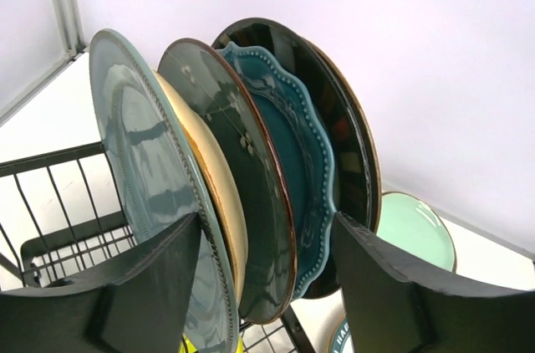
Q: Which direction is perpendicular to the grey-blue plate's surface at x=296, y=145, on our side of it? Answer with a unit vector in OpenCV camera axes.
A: (-0.70, 0.15, -0.70)
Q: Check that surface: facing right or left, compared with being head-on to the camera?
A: Left
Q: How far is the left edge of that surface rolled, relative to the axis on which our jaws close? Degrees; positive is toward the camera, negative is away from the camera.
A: -43
